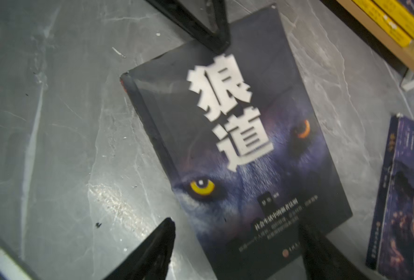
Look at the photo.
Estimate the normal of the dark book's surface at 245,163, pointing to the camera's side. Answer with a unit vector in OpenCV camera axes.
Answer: [0.02, 0.03, -1.00]
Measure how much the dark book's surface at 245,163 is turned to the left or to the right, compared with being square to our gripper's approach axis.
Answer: 11 deg right.
